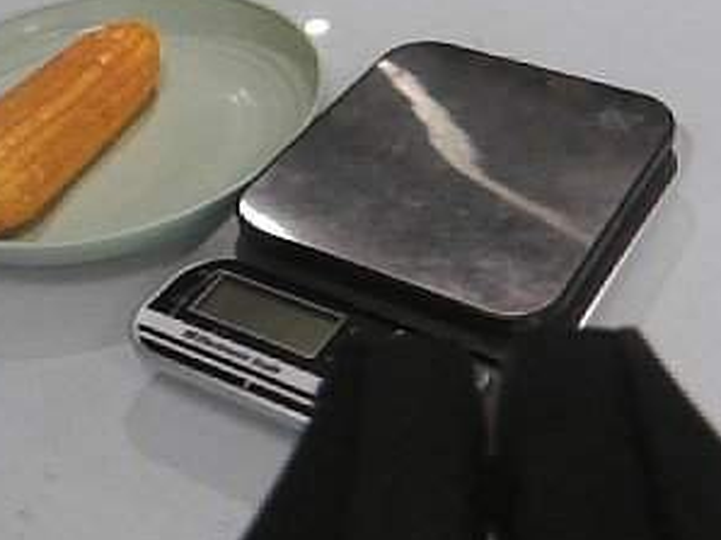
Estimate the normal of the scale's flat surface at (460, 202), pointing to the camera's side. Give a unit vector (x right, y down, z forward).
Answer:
x=-0.10, y=-0.72, z=-0.68
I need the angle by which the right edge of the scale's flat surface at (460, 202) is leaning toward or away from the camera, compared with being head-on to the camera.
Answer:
4° toward the camera
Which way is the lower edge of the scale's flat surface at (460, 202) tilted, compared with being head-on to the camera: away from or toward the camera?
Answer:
toward the camera
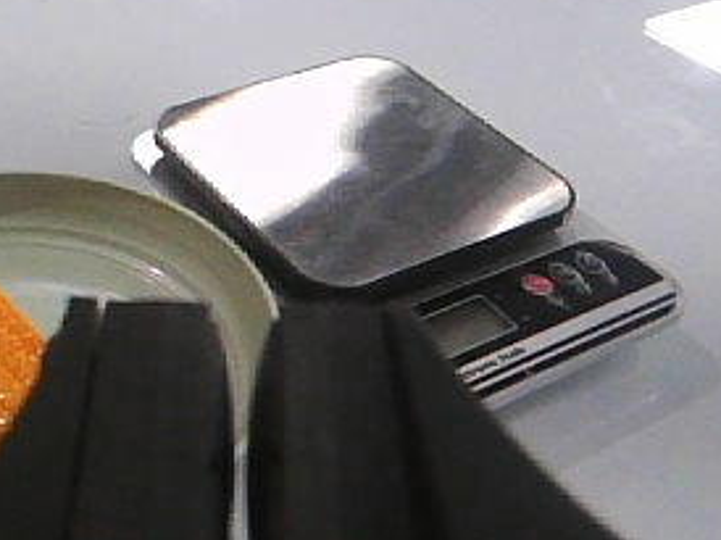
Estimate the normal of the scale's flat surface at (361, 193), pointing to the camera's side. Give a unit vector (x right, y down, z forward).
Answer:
x=0.12, y=-0.78, z=-0.61
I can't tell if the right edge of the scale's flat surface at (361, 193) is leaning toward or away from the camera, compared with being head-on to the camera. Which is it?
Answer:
away from the camera
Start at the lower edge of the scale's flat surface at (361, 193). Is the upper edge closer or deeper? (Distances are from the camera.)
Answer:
deeper
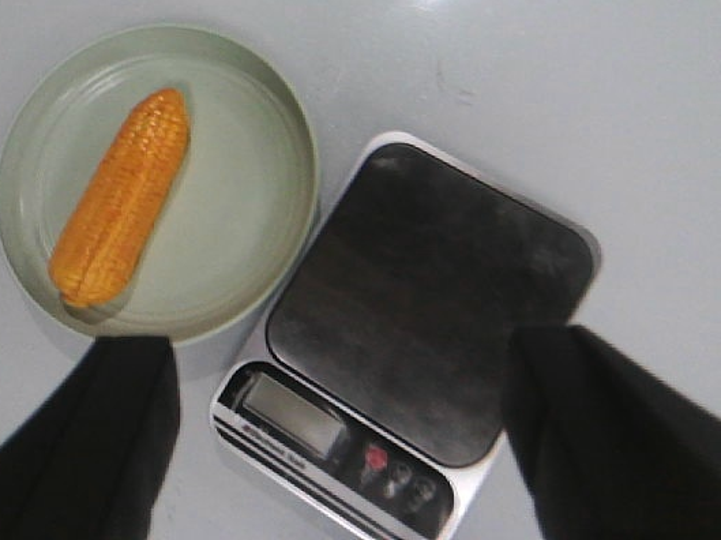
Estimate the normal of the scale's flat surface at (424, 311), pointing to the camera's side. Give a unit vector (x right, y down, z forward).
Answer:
x=-0.06, y=-0.04, z=-1.00
